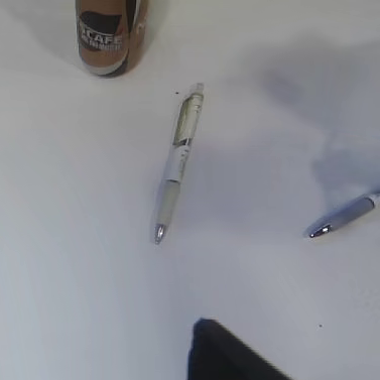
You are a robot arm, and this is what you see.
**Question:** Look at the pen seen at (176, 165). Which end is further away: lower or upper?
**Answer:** Upper

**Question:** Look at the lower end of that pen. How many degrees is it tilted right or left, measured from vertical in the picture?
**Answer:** Left by 13°

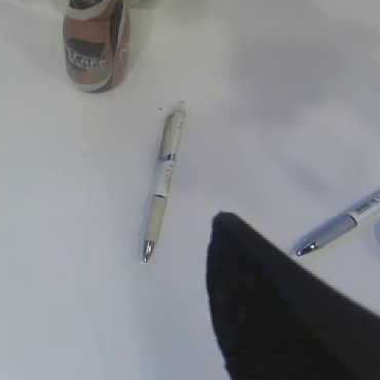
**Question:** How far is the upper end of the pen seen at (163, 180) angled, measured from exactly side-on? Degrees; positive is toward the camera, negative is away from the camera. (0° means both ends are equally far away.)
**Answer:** -21

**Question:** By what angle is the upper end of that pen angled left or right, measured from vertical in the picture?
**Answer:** Right by 10°

